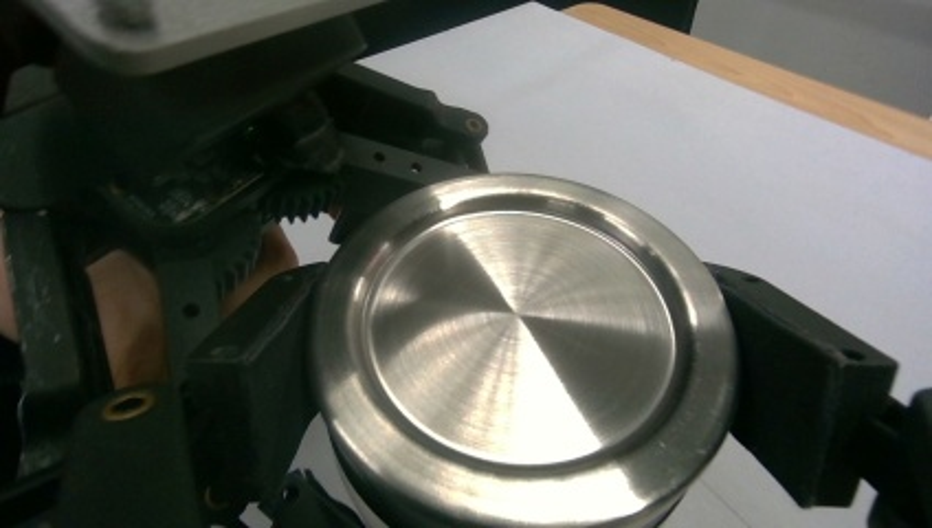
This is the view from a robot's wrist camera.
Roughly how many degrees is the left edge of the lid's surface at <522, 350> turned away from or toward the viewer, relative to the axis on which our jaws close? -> 1 deg toward
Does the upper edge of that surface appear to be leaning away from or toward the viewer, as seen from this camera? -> away
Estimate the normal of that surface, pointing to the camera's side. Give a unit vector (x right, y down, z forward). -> [0.03, -0.62, -0.79]
